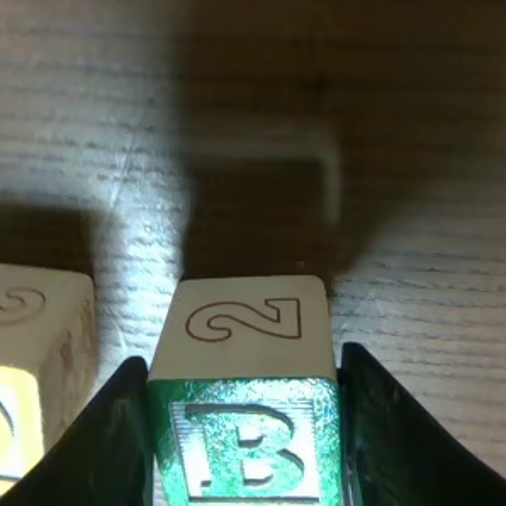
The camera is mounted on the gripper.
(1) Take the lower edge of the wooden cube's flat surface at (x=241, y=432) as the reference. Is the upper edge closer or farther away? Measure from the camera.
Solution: closer
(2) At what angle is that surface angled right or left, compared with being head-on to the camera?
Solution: left by 4°
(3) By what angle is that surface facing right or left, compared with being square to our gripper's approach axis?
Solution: left by 3°
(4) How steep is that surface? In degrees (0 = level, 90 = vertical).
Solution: 3°
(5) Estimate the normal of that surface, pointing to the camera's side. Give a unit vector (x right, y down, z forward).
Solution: (-0.03, 0.42, -0.91)
